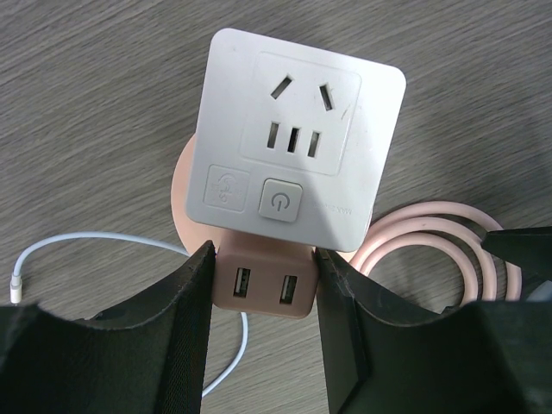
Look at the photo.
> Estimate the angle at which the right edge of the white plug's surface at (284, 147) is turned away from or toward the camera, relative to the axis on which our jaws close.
1° toward
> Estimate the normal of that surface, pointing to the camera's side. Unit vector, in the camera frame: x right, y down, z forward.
x=-0.01, y=0.24, z=-0.97
